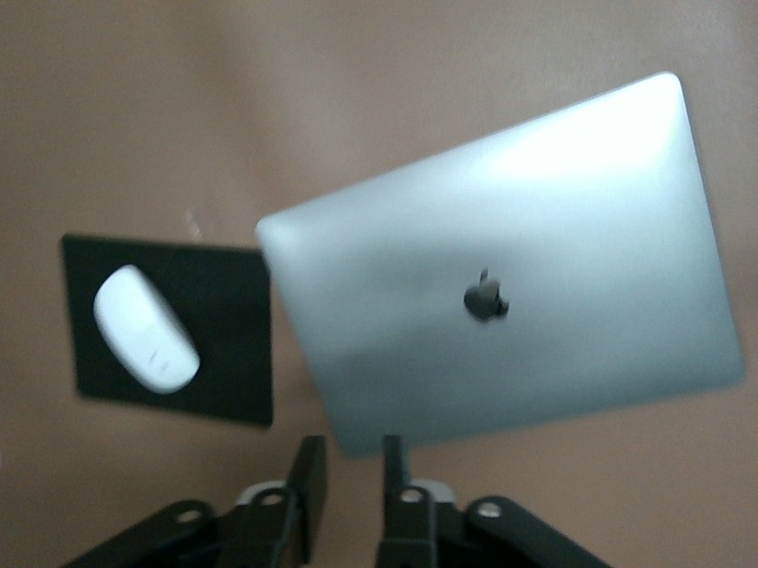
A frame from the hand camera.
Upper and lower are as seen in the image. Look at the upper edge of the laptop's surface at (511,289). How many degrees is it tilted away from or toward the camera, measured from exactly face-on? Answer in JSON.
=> {"direction": "toward", "degrees": 13}
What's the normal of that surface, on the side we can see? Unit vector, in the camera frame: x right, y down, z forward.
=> (-0.22, 0.21, -0.95)
